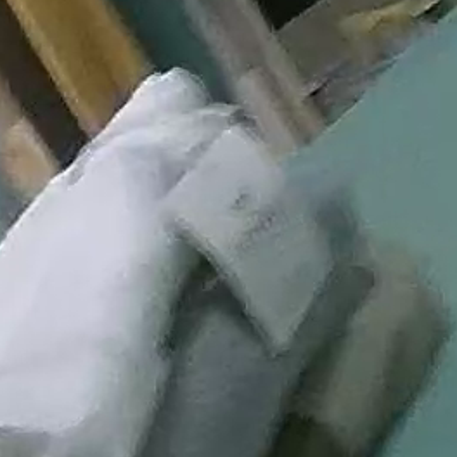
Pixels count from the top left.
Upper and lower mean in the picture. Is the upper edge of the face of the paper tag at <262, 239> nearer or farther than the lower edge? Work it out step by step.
Normal (right, down, forward): [0.64, -0.20, -0.74]
Result: Farther.
